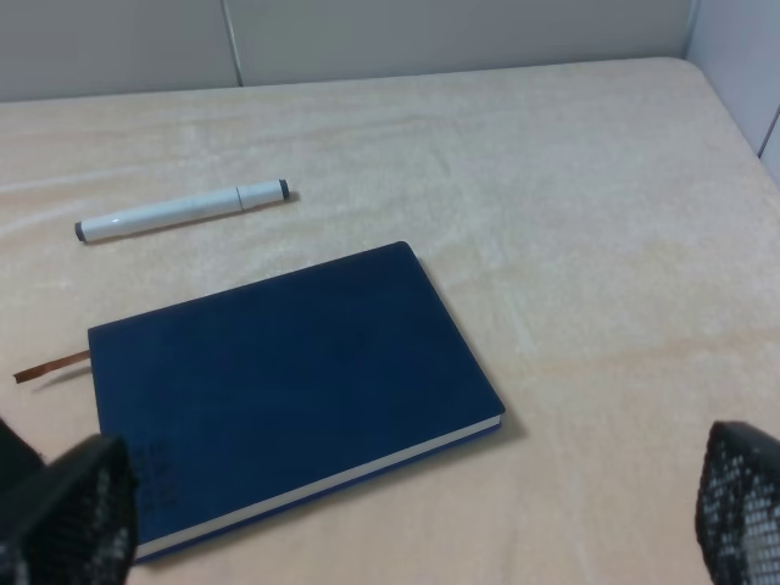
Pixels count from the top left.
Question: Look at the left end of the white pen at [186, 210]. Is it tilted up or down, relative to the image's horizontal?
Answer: down

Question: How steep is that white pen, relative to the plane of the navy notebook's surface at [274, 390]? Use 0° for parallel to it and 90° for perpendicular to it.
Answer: 0 degrees

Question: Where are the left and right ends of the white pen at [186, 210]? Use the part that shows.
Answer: [75, 233] and [288, 188]

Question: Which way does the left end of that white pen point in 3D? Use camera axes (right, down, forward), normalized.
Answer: [-0.95, 0.24, -0.18]

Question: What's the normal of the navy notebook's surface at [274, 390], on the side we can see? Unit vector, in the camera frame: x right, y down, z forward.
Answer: [-0.03, -0.67, -0.74]

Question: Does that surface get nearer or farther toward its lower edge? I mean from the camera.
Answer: nearer

